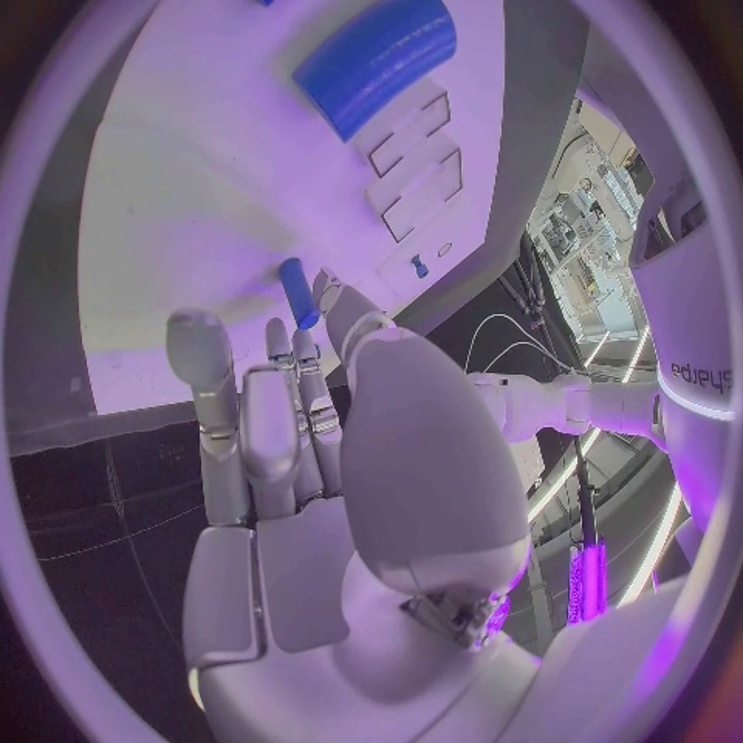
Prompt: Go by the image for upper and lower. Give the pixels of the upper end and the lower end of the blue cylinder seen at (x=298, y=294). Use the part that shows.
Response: (x=286, y=260) and (x=310, y=328)

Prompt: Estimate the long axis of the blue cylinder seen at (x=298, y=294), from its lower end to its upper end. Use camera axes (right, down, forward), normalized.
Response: [-0.47, -0.86, 0.22]

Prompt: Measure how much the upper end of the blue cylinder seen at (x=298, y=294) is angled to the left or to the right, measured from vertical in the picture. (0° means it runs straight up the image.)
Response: left by 19 degrees

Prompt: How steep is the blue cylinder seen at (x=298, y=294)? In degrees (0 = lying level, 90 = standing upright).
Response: 86 degrees

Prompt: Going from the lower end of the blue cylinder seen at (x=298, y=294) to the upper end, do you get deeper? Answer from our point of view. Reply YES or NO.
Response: YES

